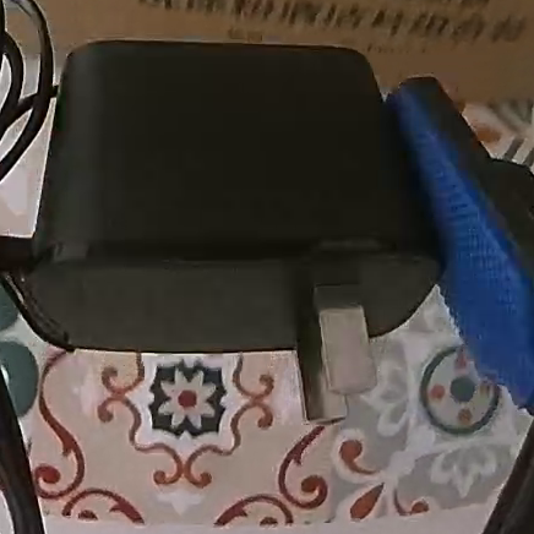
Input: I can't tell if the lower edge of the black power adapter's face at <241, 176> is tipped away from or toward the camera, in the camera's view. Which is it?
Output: toward
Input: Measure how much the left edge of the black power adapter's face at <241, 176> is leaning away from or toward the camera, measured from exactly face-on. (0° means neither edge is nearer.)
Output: toward by 7°
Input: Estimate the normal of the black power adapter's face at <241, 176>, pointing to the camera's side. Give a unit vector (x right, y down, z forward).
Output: [0.13, -0.47, -0.87]
